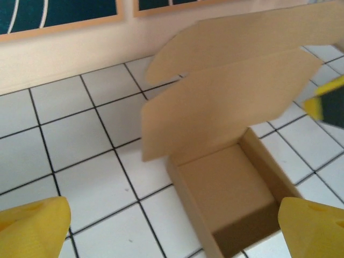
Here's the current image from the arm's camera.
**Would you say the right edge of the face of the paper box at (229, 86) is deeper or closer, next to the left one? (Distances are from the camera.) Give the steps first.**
Normal (right, down, forward): x=0.39, y=0.79, z=-0.47
Result: deeper

